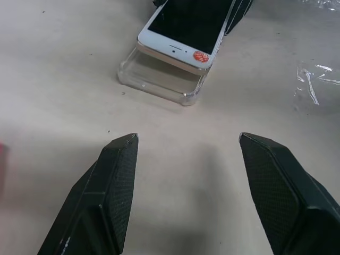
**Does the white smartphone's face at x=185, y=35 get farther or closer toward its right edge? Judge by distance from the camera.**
Farther

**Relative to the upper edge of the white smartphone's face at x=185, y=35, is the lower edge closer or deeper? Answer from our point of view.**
Closer

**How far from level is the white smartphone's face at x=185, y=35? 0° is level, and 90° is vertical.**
4°

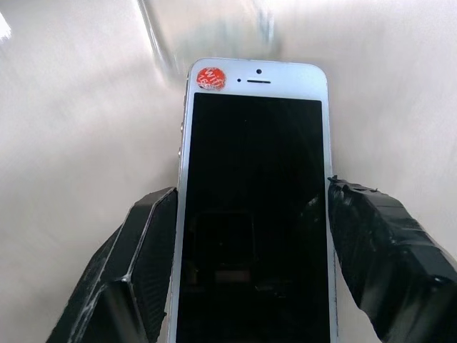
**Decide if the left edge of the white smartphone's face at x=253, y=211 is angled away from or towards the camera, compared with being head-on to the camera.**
Towards the camera

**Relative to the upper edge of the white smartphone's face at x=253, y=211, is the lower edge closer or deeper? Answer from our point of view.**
Closer

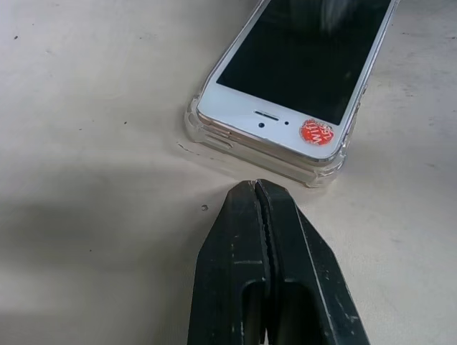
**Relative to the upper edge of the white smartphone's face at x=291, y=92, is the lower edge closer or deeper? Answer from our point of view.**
Closer

